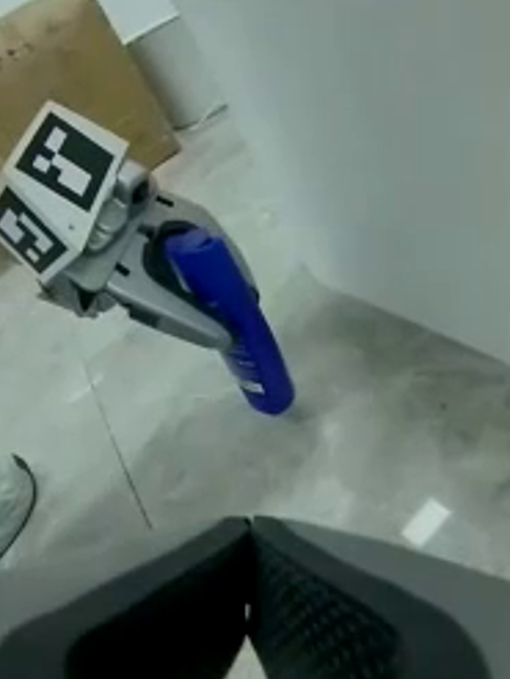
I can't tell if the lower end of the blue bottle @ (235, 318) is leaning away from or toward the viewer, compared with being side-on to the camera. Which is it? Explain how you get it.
Ends: lower (286, 410); upper (185, 227)
Axis, upper to lower (right, down, forward): (0.38, 0.72, 0.59)
Result: away
